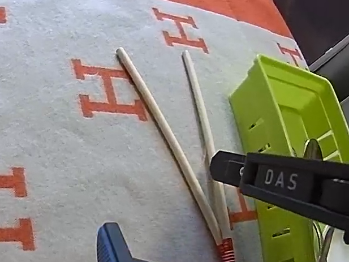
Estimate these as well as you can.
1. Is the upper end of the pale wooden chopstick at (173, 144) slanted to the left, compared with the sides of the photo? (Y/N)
Y
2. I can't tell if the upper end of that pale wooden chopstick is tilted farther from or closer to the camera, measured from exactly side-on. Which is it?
farther
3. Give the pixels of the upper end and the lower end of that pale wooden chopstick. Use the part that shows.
(118, 48) and (220, 243)
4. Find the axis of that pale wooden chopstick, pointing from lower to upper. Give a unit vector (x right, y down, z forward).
[-0.48, -0.86, 0.17]
